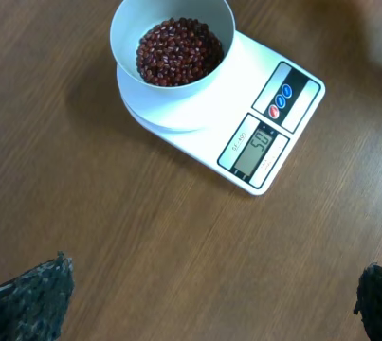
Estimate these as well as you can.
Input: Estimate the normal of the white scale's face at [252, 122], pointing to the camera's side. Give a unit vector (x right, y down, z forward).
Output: [-0.03, -0.13, -0.99]
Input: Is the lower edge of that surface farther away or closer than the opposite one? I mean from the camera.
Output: closer
